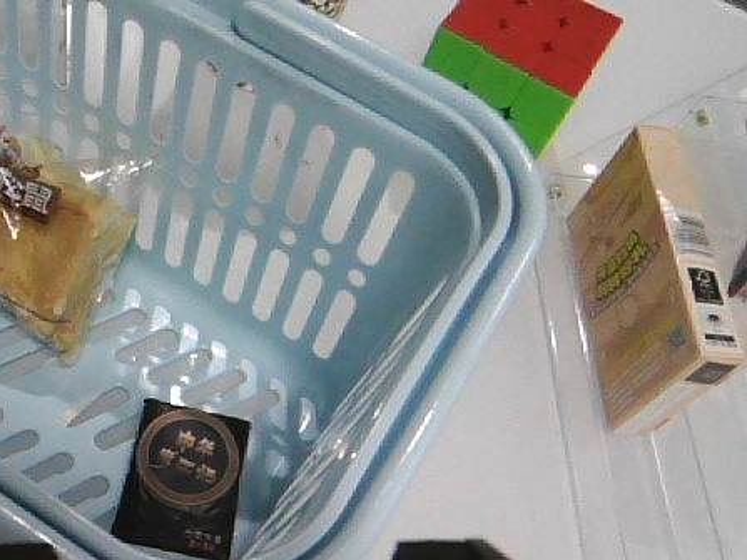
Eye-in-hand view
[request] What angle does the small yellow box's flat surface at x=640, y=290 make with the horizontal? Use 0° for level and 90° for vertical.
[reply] 90 degrees.
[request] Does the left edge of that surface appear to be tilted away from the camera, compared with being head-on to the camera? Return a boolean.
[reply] True
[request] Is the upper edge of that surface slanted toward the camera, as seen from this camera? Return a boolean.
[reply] False
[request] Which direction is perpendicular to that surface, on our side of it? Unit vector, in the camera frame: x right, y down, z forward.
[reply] [-0.96, -0.13, -0.26]
